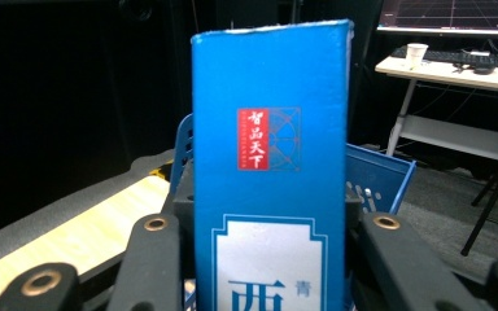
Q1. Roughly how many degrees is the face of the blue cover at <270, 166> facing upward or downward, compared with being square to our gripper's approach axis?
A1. 10 deg upward.

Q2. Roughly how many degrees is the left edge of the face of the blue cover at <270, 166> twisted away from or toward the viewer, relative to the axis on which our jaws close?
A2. 10 deg away from the viewer.

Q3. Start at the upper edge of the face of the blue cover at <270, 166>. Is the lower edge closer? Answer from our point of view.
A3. No.

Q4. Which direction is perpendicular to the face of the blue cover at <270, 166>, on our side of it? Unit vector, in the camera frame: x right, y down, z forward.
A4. x=-0.11, y=0.13, z=-0.99

